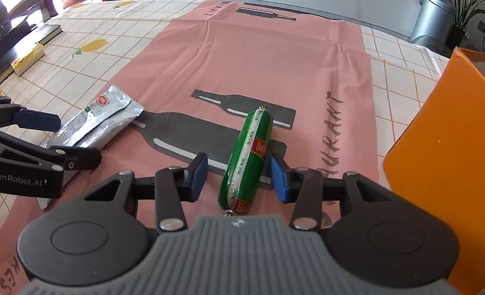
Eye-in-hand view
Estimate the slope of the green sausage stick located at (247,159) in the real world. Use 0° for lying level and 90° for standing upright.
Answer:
6°.
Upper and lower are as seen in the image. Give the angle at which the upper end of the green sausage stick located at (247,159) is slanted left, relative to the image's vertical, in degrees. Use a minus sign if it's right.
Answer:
-18
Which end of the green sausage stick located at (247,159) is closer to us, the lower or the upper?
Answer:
The lower end.
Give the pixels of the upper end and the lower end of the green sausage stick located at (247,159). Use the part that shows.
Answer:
(264,105) and (229,212)
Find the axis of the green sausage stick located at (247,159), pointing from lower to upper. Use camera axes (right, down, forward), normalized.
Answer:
(0.29, -0.85, 0.44)
